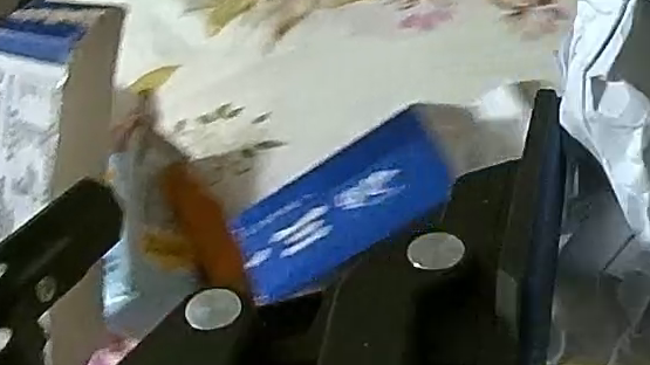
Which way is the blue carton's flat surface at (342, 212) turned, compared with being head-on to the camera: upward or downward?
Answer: upward
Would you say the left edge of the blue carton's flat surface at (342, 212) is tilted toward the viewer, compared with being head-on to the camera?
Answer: no
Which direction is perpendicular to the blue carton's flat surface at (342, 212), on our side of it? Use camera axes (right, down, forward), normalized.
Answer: [-0.50, -0.49, -0.71]
